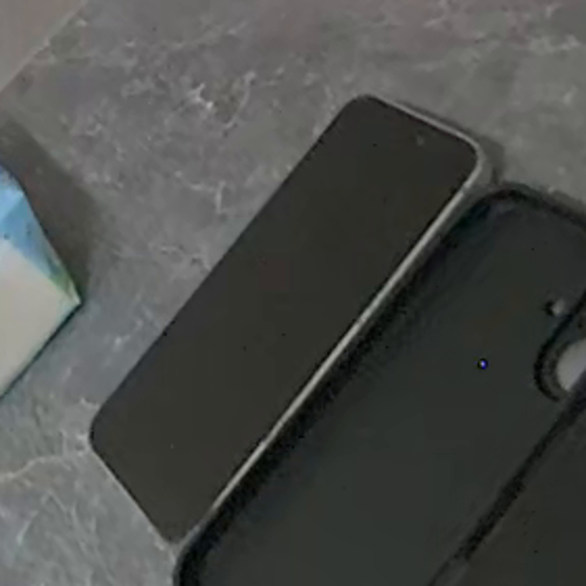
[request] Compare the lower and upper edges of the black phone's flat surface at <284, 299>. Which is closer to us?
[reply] lower
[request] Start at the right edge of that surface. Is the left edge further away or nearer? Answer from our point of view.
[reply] further away
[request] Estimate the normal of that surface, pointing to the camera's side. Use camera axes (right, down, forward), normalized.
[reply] [-0.54, -0.54, -0.64]
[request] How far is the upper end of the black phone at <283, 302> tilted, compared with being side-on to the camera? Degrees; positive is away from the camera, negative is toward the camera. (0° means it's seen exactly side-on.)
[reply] 4
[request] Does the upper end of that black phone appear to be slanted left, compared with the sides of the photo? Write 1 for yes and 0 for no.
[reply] 0
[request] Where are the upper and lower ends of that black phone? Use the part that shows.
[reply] <437, 108> and <126, 500>
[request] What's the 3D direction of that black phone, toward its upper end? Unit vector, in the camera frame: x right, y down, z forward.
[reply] [0.65, -0.75, 0.08]
